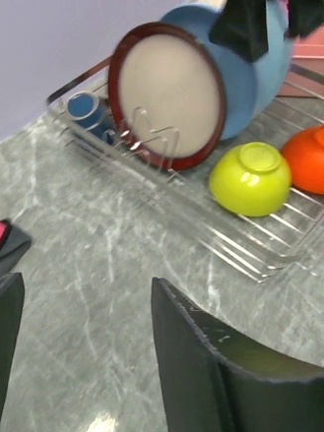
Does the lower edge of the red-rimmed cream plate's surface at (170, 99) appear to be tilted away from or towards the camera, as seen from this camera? away from the camera
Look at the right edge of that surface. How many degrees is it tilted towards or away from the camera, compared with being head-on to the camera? 37° towards the camera
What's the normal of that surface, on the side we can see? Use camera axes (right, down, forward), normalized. (-0.60, 0.42, -0.68)
